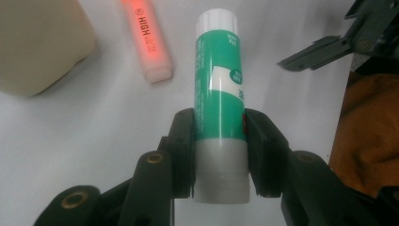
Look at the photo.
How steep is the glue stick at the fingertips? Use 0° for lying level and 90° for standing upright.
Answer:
1 degree
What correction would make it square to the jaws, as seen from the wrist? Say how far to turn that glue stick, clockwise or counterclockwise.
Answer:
turn it 1 degree clockwise
